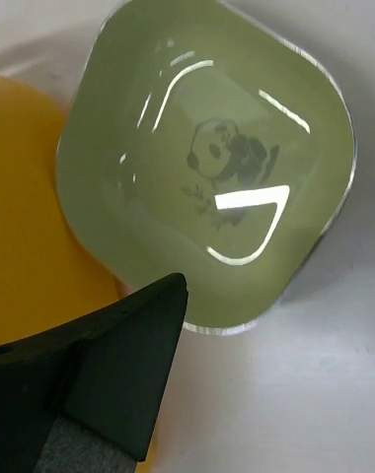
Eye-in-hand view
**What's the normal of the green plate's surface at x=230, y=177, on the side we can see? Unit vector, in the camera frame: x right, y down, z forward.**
[-0.54, 0.19, -0.82]

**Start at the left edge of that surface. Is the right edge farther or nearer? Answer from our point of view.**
nearer

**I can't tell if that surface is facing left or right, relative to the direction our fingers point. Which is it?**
left

